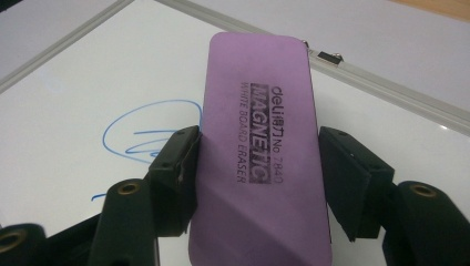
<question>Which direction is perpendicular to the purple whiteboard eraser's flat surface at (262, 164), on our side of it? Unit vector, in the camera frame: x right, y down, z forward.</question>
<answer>x=0.01, y=-0.39, z=-0.92</answer>
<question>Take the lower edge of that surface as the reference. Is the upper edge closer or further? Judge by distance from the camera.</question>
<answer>further</answer>
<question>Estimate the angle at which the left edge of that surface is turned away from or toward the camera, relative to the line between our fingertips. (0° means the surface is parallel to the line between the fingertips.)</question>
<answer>0°</answer>
